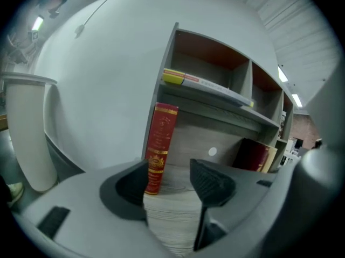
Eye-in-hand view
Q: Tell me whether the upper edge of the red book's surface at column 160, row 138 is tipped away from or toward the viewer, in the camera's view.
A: toward the viewer
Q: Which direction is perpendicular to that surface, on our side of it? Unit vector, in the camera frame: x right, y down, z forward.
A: (0.06, 0.22, -0.97)
